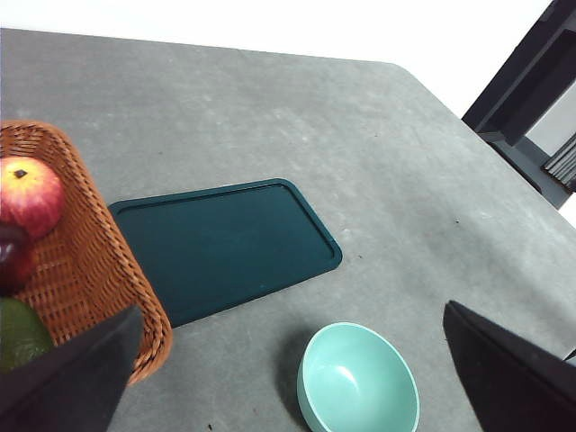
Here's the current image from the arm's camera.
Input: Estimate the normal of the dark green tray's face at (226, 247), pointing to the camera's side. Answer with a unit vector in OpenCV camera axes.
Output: [0.37, -0.65, -0.66]
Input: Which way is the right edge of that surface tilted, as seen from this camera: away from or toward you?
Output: Away.
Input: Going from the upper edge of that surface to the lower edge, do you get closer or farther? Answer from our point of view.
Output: Closer.
